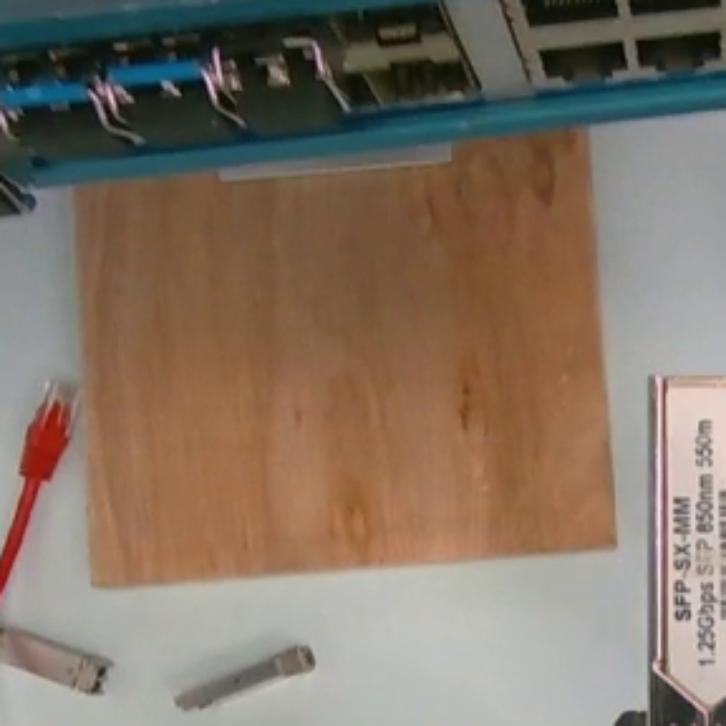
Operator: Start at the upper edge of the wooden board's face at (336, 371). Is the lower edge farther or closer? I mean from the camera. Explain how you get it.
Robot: Normal (right, down, forward): x=-0.28, y=-0.27, z=-0.92
Result: closer
